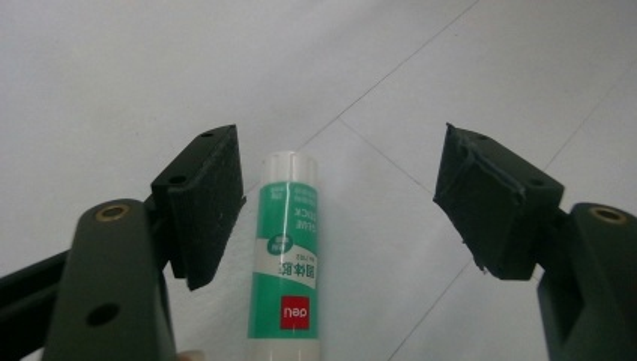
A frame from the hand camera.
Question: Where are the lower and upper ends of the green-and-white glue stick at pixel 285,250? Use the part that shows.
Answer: 283,360 and 287,152

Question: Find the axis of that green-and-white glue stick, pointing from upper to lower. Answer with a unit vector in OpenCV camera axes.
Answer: x=0.03, y=0.90, z=-0.44

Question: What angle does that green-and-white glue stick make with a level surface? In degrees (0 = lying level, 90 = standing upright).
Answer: 0°

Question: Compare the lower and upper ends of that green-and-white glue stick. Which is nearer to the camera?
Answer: lower

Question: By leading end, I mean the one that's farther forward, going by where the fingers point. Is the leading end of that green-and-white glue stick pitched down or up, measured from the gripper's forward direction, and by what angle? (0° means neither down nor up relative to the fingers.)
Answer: up by 46°

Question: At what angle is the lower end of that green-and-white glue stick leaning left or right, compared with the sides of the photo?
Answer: left by 1°

